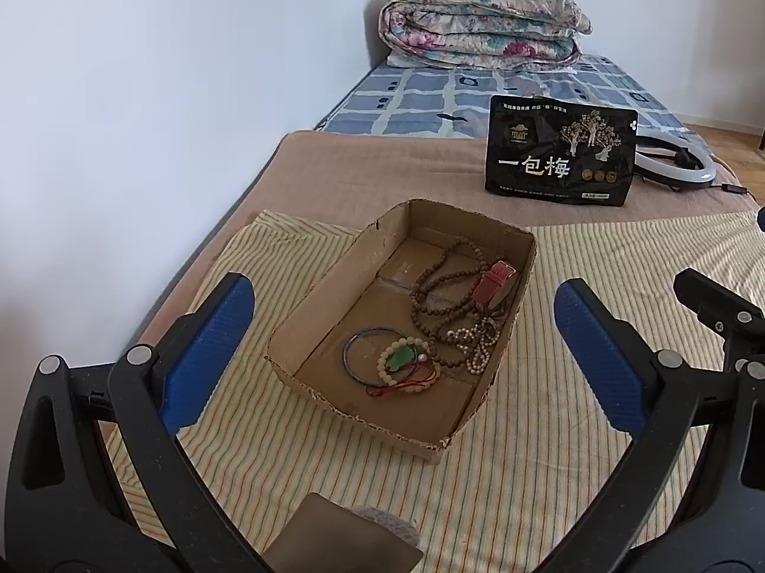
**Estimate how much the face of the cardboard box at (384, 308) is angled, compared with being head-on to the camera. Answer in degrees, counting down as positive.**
-37

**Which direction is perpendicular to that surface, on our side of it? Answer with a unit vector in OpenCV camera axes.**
(-0.06, -0.65, -0.76)

